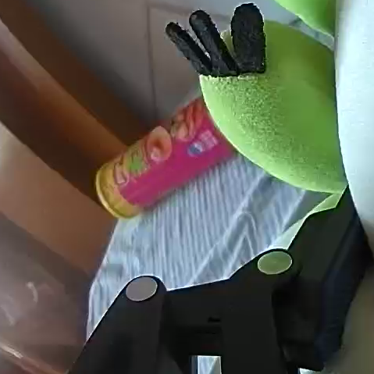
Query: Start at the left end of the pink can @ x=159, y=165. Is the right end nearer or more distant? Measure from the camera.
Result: nearer
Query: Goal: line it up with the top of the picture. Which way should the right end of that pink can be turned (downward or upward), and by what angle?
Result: turn it down by 34 deg
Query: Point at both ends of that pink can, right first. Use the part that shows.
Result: x=219, y=127 and x=102, y=204
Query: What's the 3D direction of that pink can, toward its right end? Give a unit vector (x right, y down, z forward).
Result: x=0.67, y=-0.39, z=-0.63
